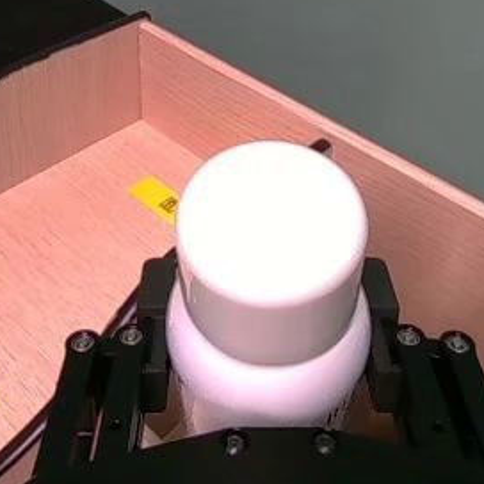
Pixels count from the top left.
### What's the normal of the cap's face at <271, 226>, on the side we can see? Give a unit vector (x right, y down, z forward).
x=-0.05, y=-0.58, z=-0.82

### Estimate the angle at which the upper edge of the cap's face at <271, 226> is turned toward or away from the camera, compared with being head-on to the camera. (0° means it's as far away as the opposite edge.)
away by 36 deg

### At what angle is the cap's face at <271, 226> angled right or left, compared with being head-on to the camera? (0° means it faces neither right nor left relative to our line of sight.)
left by 2 deg

